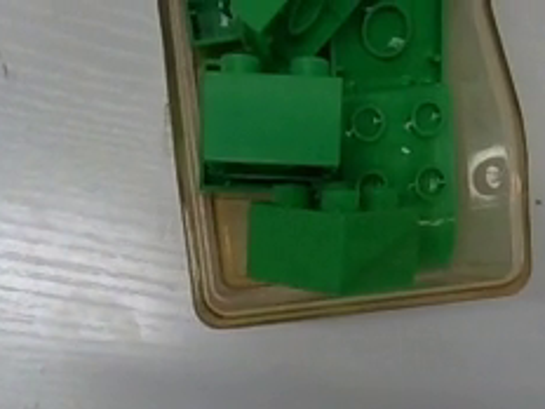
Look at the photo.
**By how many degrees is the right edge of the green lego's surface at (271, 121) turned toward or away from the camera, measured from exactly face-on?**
4° toward

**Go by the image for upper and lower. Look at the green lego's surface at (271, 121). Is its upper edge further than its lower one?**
yes

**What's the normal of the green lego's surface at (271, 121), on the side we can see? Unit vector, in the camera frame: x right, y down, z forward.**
x=-0.07, y=-0.14, z=-0.99

